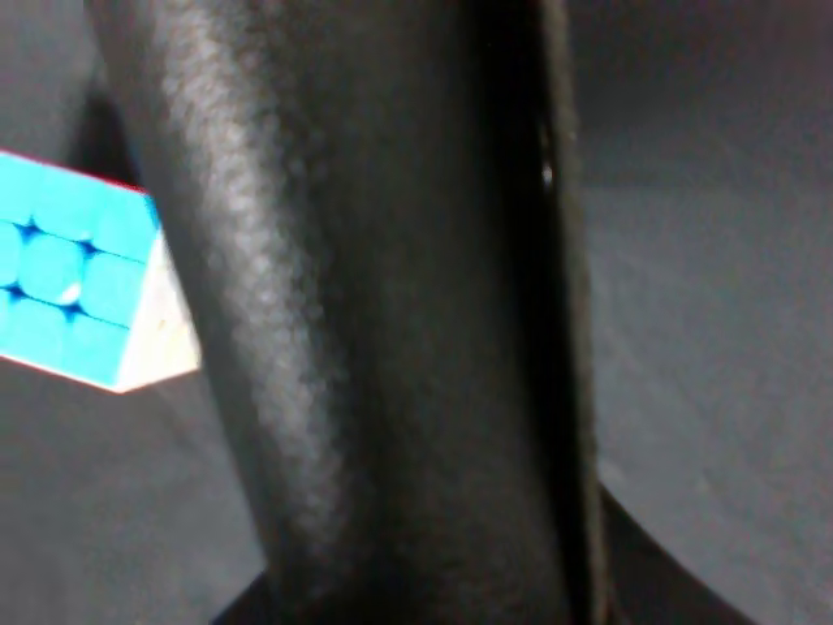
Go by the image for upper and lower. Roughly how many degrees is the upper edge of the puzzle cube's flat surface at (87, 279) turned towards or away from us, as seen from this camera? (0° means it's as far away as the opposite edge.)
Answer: 2 degrees towards us
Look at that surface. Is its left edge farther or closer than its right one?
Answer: farther
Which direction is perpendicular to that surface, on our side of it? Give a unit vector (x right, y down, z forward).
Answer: [-0.11, 0.07, -0.99]
